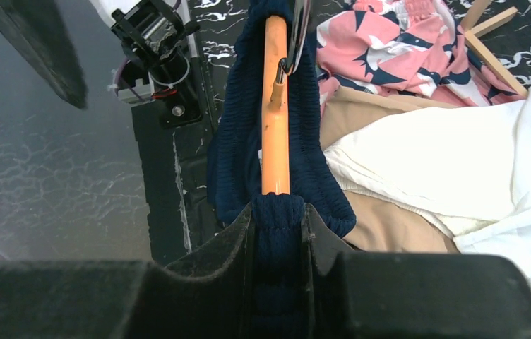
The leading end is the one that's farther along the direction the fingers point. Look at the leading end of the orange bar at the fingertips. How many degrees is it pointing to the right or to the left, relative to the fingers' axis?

2° to the left

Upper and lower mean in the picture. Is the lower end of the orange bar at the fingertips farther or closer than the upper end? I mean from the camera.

Closer

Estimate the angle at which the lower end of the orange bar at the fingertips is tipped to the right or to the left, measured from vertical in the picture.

1° to the right

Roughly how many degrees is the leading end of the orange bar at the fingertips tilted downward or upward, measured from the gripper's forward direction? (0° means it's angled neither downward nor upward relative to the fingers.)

15° upward

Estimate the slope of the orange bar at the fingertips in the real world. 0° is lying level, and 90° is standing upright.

7°

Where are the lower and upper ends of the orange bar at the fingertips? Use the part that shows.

(276,193) and (272,16)

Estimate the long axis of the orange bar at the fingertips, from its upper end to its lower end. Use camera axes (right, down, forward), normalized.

[0.01, 0.90, -0.44]

